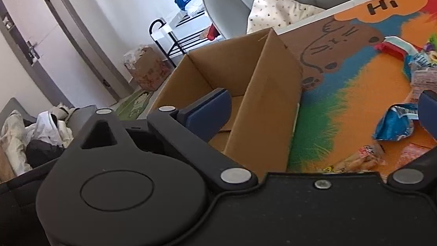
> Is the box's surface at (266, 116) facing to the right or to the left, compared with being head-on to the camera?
To the right.
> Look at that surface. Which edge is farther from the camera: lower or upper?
The upper edge.
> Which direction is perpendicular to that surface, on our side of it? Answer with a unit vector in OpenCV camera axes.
x=0.68, y=-0.18, z=-0.71
